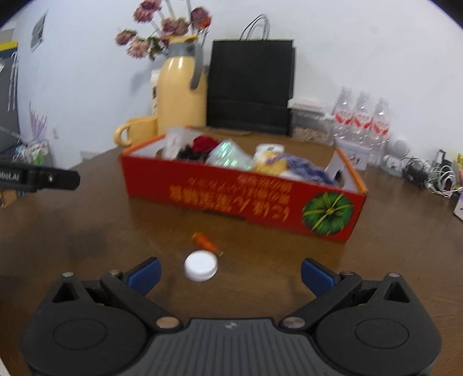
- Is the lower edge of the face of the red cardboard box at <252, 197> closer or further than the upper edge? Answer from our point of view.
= further
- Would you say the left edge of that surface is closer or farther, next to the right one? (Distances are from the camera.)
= farther
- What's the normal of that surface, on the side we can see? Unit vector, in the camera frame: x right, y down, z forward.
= (-0.30, 0.45, -0.84)
